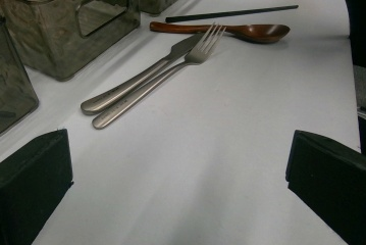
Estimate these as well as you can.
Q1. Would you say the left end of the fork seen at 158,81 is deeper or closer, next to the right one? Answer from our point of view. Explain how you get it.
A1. Ends: left 93,125; right 228,33
Axis, right to left (right, down, forward): x=-0.60, y=0.55, z=-0.58
Result: closer

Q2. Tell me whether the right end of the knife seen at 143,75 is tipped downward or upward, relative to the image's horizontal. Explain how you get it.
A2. Ends: right 203,34; left 85,115
Result: up

